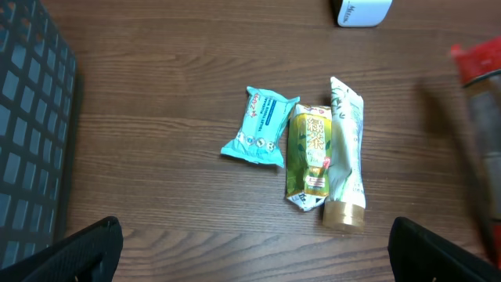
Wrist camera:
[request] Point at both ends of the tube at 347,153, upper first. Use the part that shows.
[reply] 349,76 and 344,231
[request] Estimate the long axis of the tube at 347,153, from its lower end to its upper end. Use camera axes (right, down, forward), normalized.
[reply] [0.18, -0.90, 0.40]
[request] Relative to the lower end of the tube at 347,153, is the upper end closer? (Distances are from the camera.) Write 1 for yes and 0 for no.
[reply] 0
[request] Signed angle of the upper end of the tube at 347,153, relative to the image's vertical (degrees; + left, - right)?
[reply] -2
